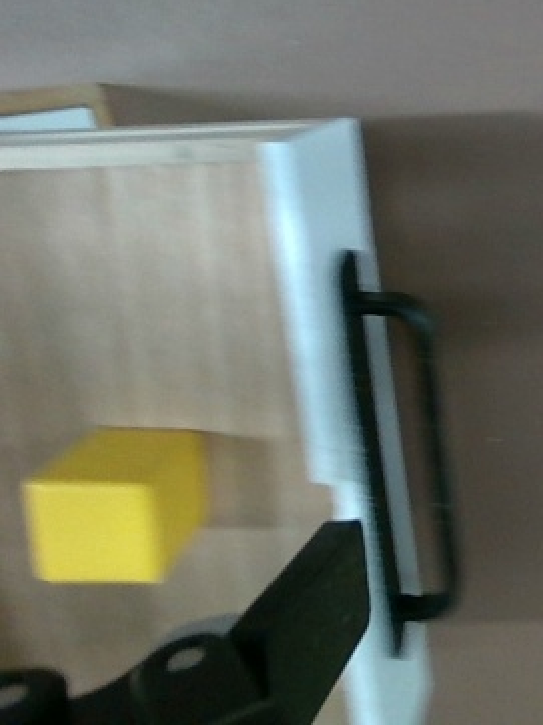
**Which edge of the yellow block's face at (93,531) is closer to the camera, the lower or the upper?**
Upper

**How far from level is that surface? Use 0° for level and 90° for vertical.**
5 deg

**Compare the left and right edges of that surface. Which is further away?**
Left

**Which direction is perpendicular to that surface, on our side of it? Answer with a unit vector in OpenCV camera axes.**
[-0.38, 0.35, -0.86]

